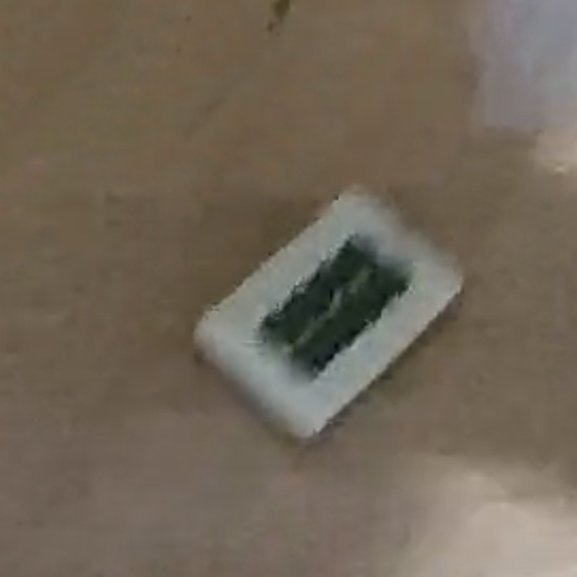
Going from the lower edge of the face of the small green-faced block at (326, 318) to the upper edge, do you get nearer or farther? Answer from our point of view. farther
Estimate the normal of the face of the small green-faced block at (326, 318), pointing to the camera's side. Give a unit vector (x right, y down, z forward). [0.09, -0.30, -0.95]
